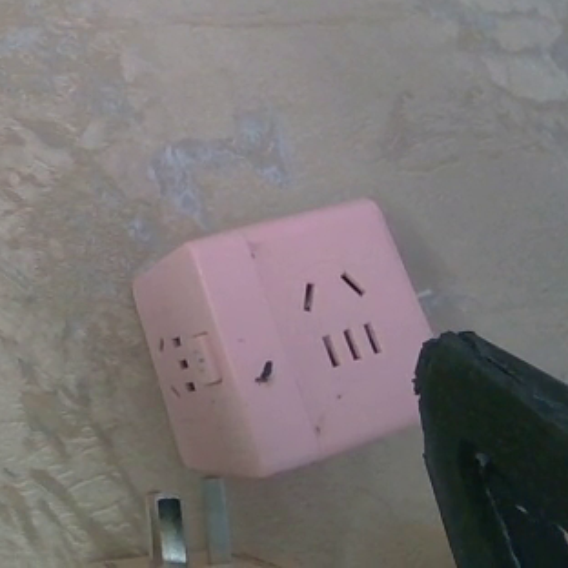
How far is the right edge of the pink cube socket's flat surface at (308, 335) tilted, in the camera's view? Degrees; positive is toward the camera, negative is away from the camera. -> -28
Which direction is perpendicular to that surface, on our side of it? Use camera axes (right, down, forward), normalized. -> x=0.44, y=-0.20, z=-0.88
